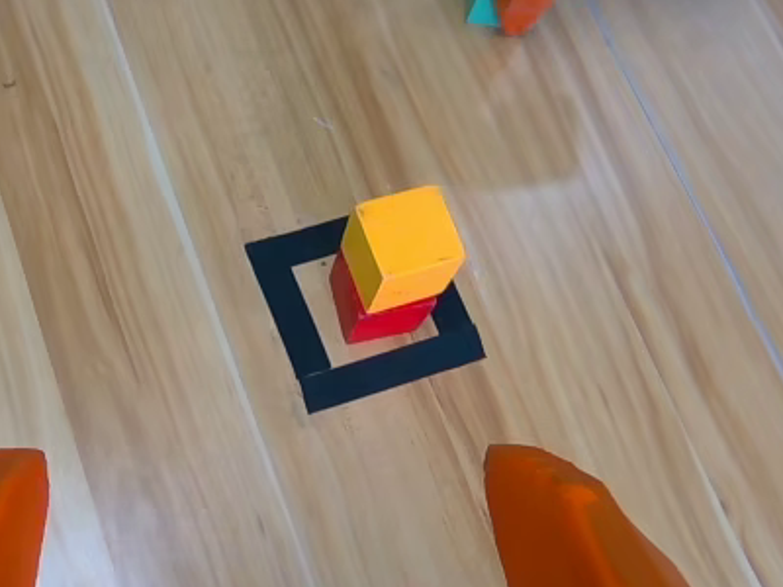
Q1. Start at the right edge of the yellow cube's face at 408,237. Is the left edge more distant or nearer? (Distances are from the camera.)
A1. Nearer

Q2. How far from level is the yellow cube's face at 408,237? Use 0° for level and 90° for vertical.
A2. 2°

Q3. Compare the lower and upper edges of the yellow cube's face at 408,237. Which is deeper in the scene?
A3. Upper

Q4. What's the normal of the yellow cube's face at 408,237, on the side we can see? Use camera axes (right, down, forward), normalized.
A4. x=0.19, y=-0.40, z=-0.90

